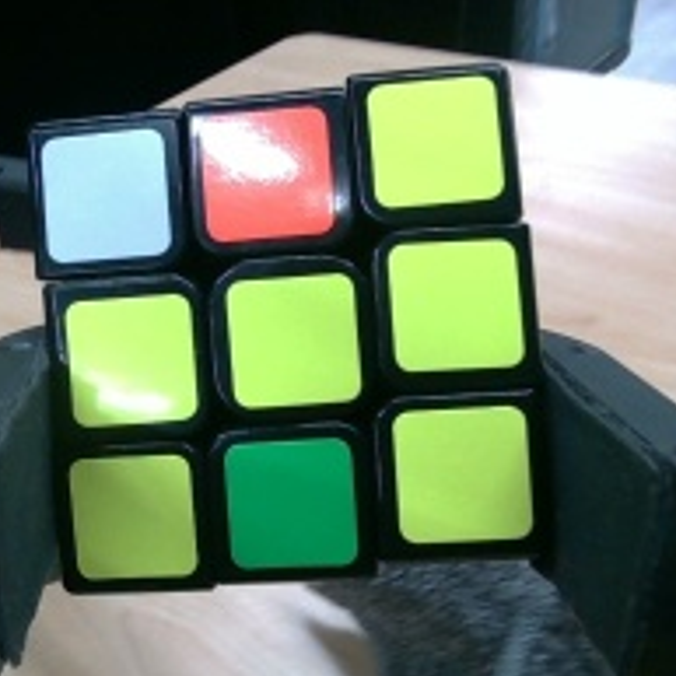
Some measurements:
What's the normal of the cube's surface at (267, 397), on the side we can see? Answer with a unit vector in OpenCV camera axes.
(0.08, -0.02, -1.00)

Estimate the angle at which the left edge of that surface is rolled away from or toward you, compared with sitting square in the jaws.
4° away

